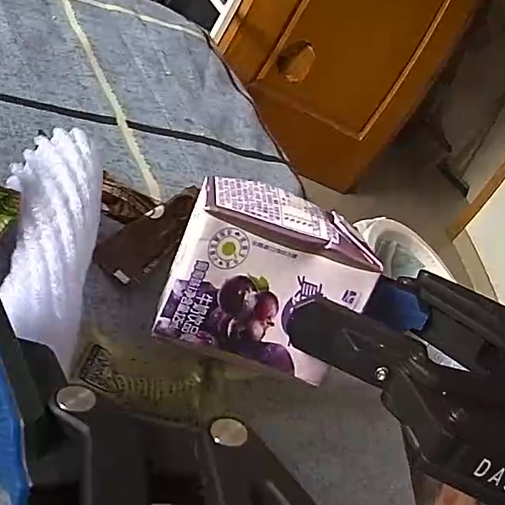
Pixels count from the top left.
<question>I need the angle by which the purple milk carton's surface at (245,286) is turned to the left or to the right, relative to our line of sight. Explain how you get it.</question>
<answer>Normal (right, down, forward): [0.11, 0.34, -0.93]
Result: right by 6 degrees</answer>
